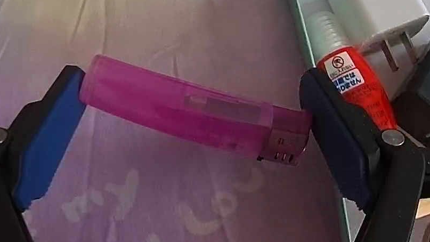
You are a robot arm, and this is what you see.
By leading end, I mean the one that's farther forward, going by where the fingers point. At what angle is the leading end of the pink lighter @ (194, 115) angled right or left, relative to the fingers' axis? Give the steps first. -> Ends: left (83, 75); right (308, 144)
Axis, right to left (right, down, forward): [-0.96, -0.29, 0.02]
Fingers: [-0.07, -0.63, 0.77]
Result: 74° left
